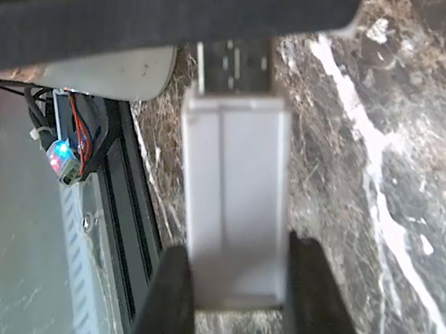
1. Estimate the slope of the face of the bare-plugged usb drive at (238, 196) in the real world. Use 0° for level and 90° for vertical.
54 degrees
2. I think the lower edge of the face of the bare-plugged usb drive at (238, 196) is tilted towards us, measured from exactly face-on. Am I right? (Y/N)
N
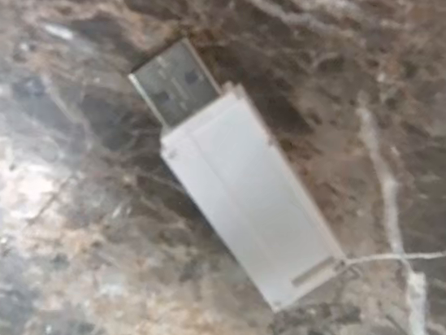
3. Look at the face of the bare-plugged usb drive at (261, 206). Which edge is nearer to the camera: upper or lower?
upper
